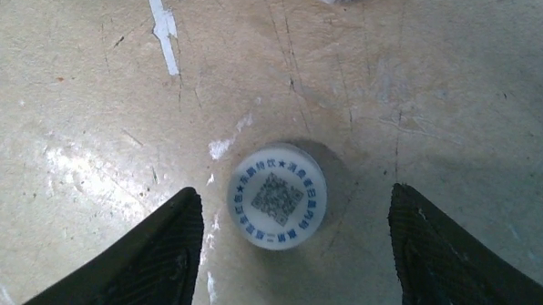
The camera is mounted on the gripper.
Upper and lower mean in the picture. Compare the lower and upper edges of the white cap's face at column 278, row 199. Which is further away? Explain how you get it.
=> Normal (right, down, forward): [-0.07, 0.07, -0.99]
Result: Lower.
